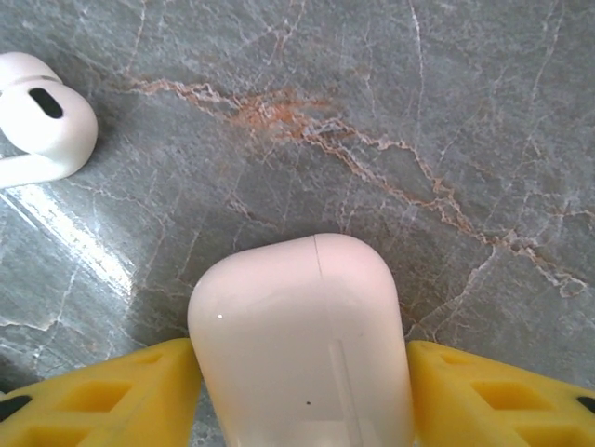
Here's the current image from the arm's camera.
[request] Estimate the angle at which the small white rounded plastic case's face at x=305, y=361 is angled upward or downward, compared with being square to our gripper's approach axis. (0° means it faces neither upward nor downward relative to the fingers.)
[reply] 14° up
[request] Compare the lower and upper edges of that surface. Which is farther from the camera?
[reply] lower
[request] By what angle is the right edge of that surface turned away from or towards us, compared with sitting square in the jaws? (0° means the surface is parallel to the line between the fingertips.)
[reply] 1° towards
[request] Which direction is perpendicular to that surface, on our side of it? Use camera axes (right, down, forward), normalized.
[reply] x=-0.02, y=0.21, z=-0.98
